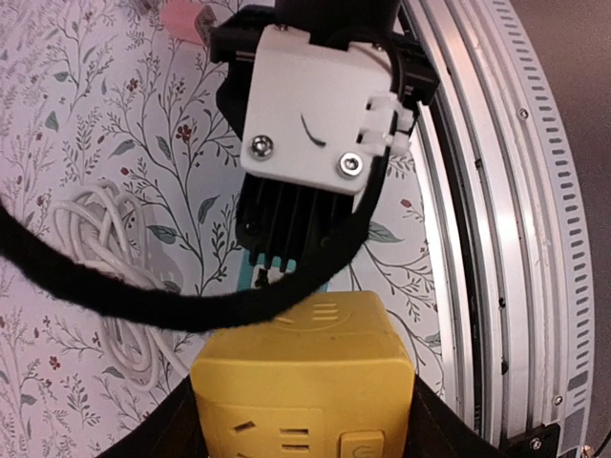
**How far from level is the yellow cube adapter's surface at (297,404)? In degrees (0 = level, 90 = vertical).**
7 deg

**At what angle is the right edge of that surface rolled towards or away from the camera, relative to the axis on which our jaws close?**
towards the camera by 3 deg

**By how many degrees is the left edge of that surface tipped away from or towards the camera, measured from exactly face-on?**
away from the camera by 4 deg

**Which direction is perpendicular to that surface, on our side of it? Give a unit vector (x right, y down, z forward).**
x=-0.04, y=0.05, z=-1.00

